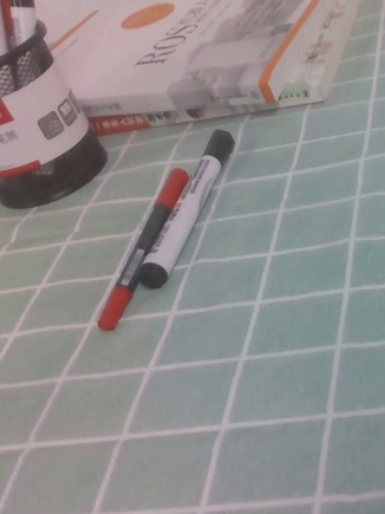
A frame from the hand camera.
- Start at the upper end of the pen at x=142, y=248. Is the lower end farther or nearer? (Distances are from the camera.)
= nearer
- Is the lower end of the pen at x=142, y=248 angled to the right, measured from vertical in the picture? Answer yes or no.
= no
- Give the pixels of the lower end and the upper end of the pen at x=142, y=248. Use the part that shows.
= x=103, y=330 and x=180, y=169
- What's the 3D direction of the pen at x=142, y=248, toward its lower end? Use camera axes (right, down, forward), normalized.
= [-0.29, 0.72, -0.63]
